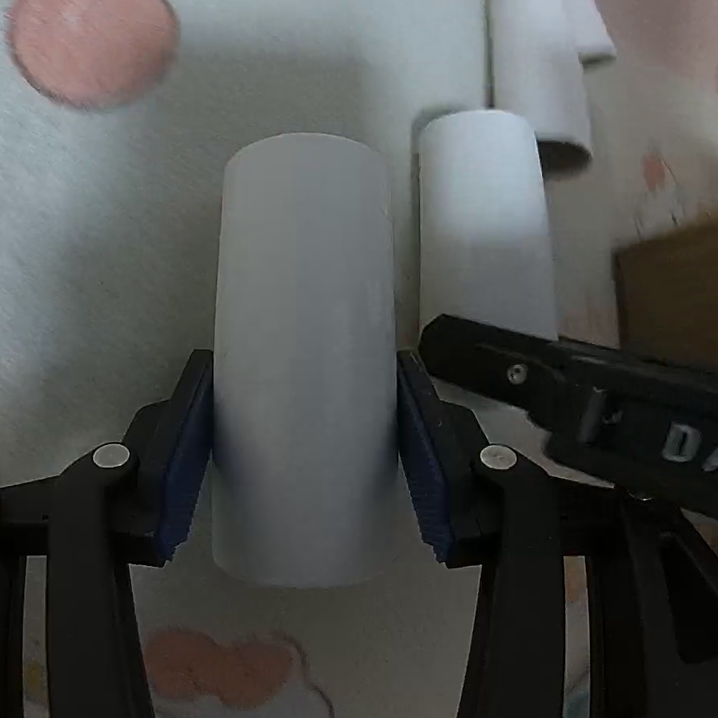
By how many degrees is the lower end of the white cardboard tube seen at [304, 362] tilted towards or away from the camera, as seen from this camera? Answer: 2° away
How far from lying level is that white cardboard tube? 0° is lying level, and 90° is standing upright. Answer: 0°
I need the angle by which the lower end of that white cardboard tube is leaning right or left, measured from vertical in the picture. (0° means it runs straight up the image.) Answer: 0°
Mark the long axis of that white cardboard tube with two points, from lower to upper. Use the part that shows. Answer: [303, 586] and [307, 134]
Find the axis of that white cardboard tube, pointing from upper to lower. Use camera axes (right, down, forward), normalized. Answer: [0.00, 1.00, 0.01]
